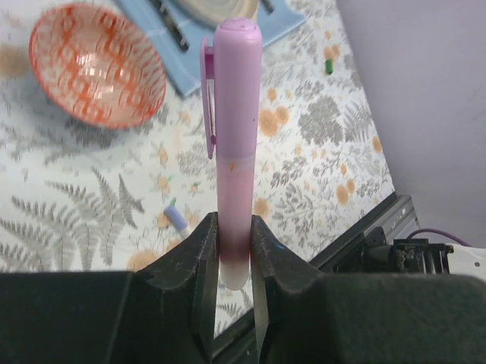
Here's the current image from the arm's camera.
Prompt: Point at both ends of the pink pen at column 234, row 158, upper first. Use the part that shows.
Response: column 233, row 18 and column 235, row 289

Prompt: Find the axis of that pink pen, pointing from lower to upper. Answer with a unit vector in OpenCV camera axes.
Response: [0.01, -0.82, -0.57]

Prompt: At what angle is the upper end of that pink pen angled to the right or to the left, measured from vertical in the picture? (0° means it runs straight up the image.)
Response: 0°.

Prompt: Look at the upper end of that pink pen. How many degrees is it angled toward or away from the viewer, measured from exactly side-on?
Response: 37° toward.

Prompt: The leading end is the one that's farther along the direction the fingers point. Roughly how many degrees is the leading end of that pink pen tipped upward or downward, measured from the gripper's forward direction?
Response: 75° up.

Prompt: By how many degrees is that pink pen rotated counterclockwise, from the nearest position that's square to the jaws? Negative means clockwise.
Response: 0

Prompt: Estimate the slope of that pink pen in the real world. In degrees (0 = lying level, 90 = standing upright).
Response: 35°.

